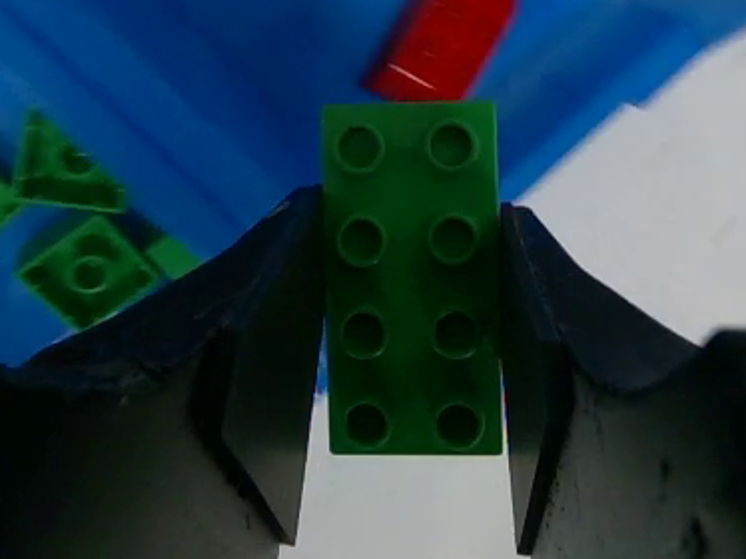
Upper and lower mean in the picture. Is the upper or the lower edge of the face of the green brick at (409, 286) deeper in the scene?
lower

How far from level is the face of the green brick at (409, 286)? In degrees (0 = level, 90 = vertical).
31 deg

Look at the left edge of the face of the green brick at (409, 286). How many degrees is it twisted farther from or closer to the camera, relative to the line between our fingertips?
2 deg farther

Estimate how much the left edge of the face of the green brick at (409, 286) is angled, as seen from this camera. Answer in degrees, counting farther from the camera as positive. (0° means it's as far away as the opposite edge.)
5

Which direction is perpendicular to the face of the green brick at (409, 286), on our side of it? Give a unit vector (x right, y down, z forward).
x=-0.12, y=0.20, z=-0.97

